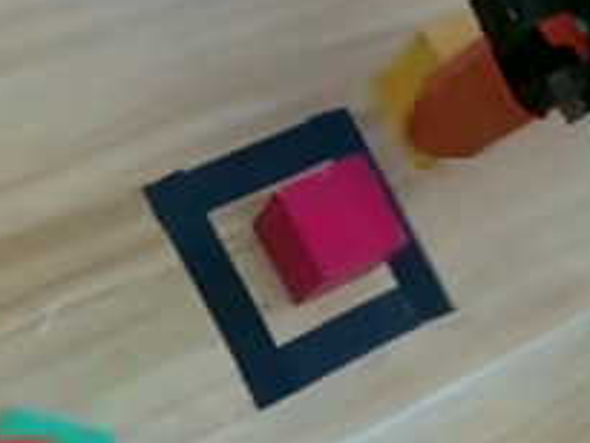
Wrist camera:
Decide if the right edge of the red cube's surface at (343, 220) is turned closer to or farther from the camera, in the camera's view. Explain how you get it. Normal (right, down, forward): [0.43, -0.24, -0.87]
Result: farther from the camera
